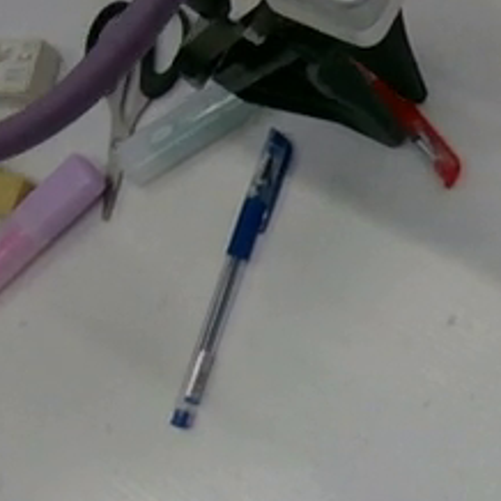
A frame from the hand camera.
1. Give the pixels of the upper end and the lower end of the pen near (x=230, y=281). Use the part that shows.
(x=283, y=133) and (x=178, y=427)
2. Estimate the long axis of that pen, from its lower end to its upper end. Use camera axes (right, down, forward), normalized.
[0.34, -0.93, 0.14]
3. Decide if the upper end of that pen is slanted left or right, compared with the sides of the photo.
right
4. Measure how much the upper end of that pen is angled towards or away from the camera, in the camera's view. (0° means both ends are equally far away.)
6° away from the camera
